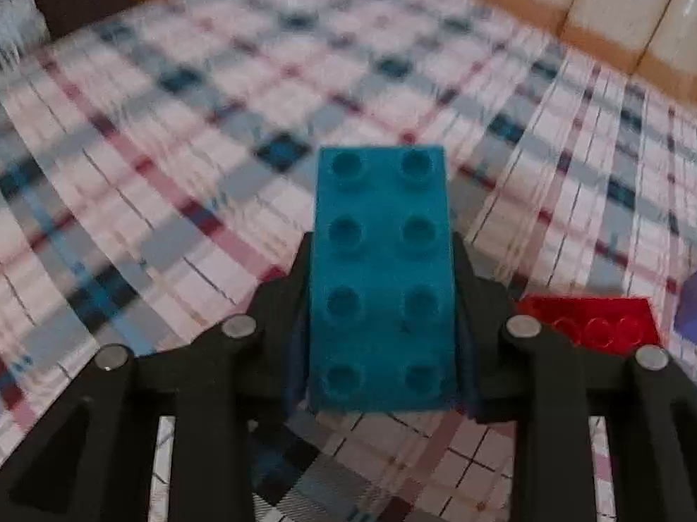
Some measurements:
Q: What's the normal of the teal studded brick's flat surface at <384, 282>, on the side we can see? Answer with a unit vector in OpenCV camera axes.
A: (-0.09, -0.19, -0.98)
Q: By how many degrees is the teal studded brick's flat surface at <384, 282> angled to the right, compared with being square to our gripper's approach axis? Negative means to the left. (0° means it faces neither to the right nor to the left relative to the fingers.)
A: -3
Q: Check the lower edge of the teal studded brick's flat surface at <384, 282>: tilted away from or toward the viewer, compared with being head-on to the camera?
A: Toward the viewer
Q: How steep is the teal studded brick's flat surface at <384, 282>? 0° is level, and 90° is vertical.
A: 25°
